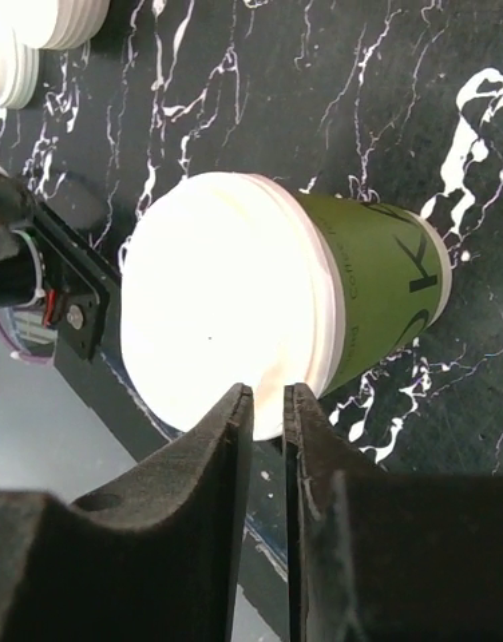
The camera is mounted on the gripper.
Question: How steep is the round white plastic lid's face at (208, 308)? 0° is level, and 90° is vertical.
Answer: 11°

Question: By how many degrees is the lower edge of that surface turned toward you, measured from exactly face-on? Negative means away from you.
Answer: -3

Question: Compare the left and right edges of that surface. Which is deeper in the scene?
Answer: Left

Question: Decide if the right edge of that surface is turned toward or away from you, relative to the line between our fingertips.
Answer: Toward

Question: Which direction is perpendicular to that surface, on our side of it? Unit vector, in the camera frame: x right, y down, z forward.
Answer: [-0.60, 0.06, -0.79]

